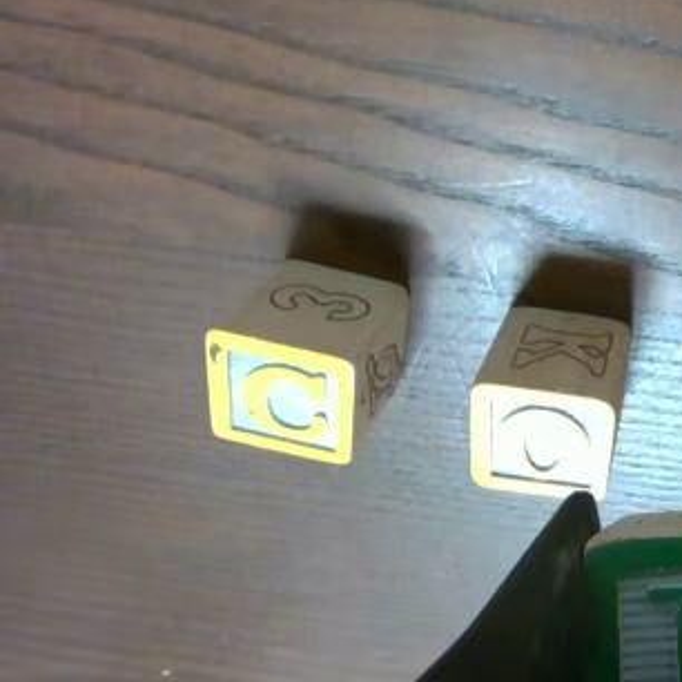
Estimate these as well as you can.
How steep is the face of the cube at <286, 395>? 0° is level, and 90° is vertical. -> 0°
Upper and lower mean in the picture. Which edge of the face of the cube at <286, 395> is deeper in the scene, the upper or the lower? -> Lower
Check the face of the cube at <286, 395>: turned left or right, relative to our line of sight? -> Left
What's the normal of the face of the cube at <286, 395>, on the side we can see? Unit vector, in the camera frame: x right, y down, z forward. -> [-0.40, 0.56, -0.72]
